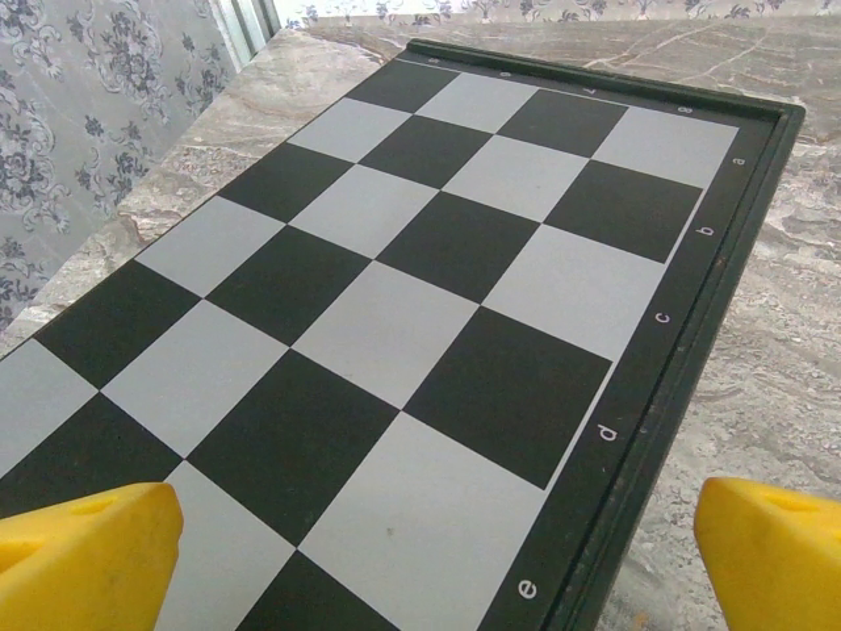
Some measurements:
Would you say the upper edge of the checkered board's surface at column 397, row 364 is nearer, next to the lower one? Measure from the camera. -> no
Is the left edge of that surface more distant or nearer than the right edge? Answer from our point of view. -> more distant
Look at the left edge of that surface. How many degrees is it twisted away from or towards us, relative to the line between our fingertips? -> away from us by 6 degrees
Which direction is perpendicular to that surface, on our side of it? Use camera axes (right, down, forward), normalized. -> [-0.13, -0.63, -0.77]
